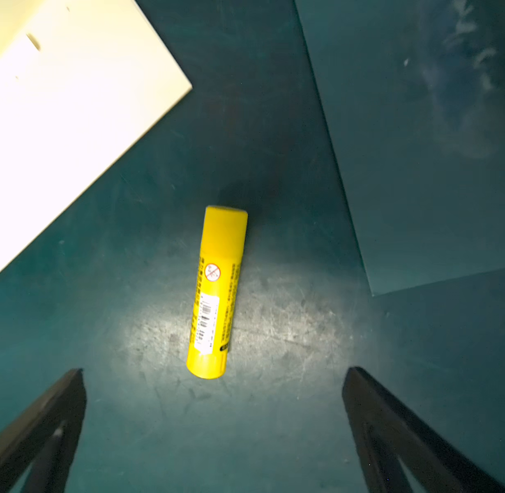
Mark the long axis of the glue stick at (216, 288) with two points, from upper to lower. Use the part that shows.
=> (228, 207) and (204, 378)
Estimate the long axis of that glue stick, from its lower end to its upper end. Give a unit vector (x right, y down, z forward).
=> [0.16, -0.98, -0.13]
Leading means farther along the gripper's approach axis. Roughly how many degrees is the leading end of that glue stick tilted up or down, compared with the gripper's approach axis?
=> up by 70 degrees
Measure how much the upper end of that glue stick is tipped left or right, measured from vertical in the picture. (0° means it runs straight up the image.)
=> right by 8 degrees
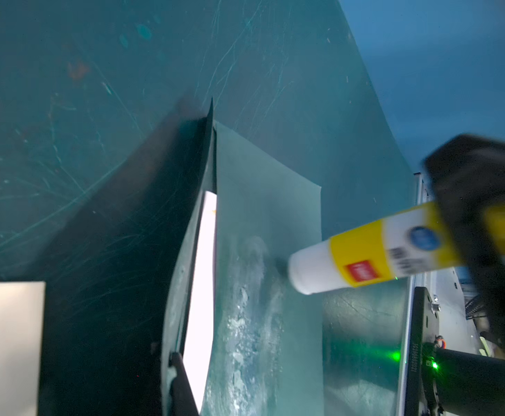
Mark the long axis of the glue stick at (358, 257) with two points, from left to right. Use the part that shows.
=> (289, 276) and (453, 231)
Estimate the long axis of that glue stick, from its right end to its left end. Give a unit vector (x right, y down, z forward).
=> [-0.65, 0.44, 0.63]
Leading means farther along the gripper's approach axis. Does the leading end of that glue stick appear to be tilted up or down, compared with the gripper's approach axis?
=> down
